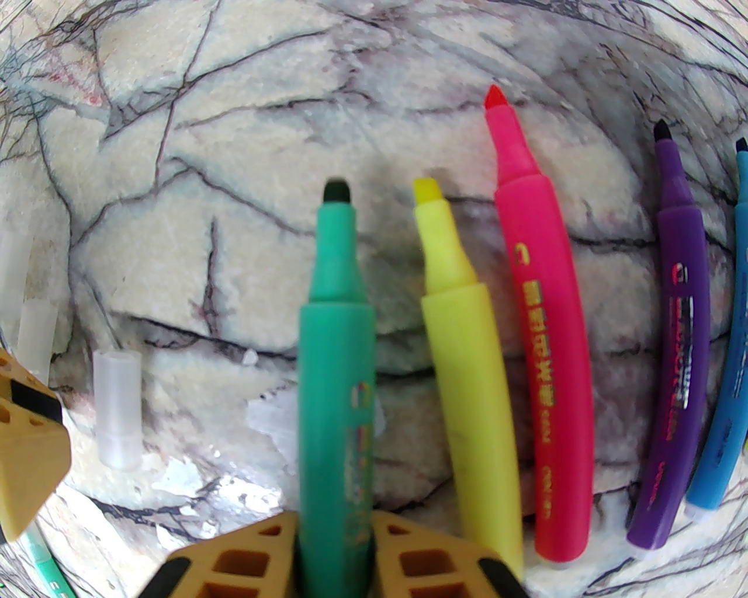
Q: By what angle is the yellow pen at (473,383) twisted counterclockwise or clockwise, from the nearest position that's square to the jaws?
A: counterclockwise by 14 degrees
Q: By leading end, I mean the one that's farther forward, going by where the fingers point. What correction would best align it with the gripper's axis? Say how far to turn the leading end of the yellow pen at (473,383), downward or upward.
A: turn it downward by 57 degrees
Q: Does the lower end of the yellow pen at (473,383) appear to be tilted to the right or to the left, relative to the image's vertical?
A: to the right
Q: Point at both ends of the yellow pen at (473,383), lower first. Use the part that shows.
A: (497,585) and (422,177)
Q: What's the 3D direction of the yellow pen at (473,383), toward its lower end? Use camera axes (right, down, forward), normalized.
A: x=0.22, y=0.97, z=-0.08
